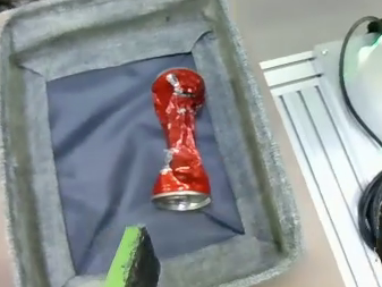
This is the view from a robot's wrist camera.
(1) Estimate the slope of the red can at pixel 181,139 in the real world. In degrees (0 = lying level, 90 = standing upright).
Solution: 8 degrees
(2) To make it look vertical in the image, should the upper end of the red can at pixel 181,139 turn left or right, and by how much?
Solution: Turn it 5 degrees right
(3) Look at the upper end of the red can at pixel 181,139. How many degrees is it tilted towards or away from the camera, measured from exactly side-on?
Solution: 29 degrees away from the camera
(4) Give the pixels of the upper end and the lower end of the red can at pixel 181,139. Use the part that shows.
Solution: 176,68 and 187,210
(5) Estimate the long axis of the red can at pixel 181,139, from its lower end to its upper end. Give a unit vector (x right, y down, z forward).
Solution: x=-0.08, y=-0.88, z=0.47
